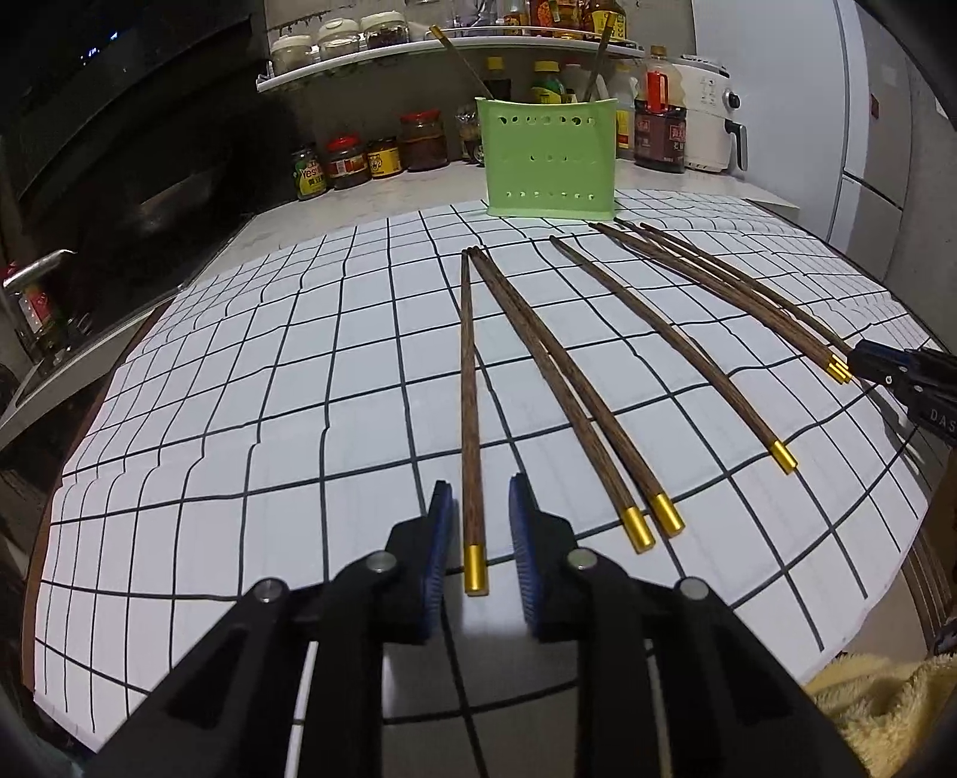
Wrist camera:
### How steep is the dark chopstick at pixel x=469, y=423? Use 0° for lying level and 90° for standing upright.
1°.

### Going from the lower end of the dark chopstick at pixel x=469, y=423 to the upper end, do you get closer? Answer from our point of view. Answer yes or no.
No.

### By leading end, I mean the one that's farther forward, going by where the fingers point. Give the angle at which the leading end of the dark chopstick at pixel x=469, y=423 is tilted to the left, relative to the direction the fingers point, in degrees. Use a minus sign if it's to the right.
2

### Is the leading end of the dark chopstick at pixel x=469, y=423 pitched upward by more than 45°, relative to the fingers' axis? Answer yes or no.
No.

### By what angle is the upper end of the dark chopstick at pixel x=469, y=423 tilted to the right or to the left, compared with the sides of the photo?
To the left by 2°.

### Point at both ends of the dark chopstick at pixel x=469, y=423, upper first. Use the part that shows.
x=464, y=251 and x=476, y=595

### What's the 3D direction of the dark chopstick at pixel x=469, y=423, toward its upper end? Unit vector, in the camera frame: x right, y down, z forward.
x=-0.04, y=-0.68, z=0.73

